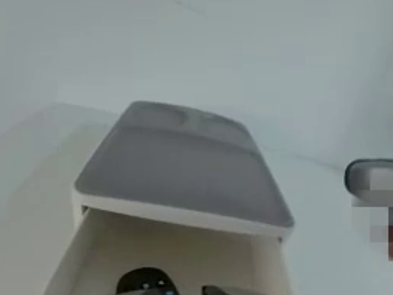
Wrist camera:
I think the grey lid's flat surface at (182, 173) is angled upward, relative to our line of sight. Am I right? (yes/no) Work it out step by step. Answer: Normal (right, down, forward): (0.22, -0.87, -0.44)
Result: yes
